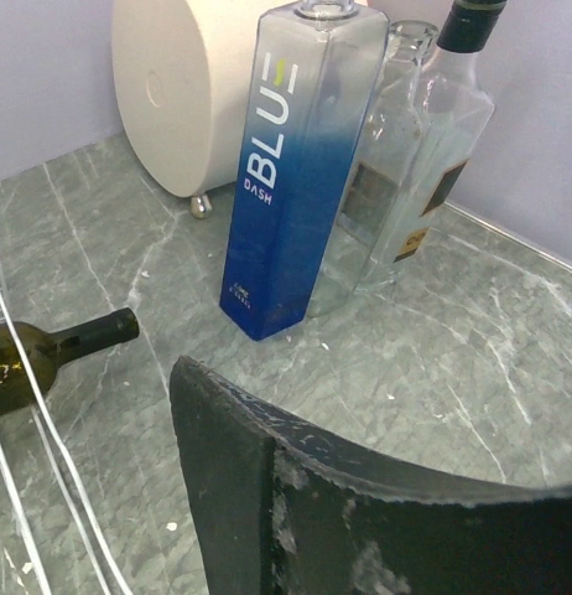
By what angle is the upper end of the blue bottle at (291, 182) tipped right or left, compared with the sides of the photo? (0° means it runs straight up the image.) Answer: 11° right
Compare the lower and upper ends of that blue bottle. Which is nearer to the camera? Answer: the upper end
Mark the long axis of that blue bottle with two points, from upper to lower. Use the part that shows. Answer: (327, 0) and (260, 340)
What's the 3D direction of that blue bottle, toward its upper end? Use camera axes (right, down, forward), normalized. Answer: (0.15, -0.70, -0.70)
